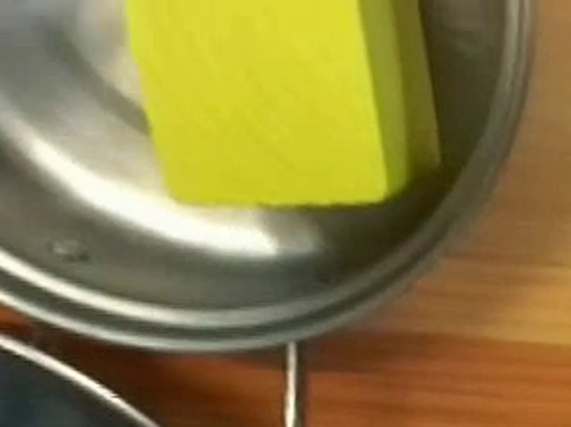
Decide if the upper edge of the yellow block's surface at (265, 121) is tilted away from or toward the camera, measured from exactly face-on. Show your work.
Normal (right, down, forward): x=-0.29, y=0.21, z=-0.93
Result: Toward the camera.

